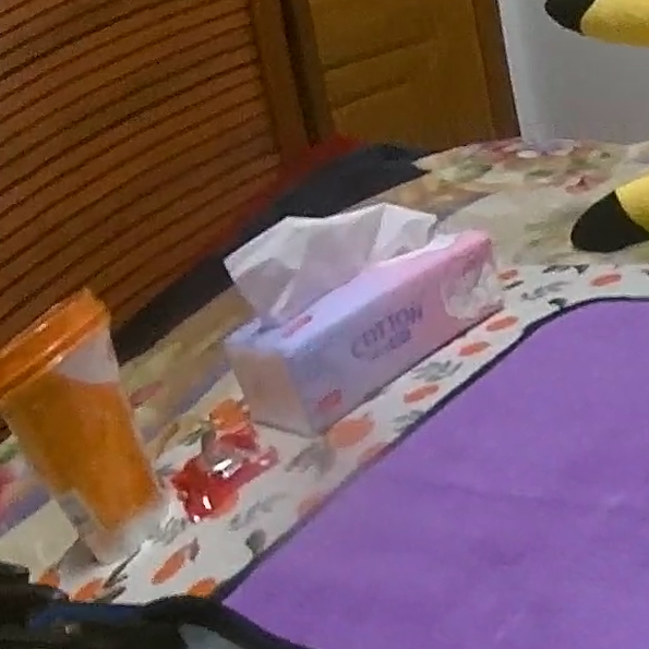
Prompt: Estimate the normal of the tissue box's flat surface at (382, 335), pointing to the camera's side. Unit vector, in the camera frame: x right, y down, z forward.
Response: [0.50, 0.09, -0.86]

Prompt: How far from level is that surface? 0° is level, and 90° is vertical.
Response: 88°

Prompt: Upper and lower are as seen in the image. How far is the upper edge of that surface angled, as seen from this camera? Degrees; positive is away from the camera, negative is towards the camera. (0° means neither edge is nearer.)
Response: -7

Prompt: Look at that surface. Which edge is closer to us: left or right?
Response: the left edge

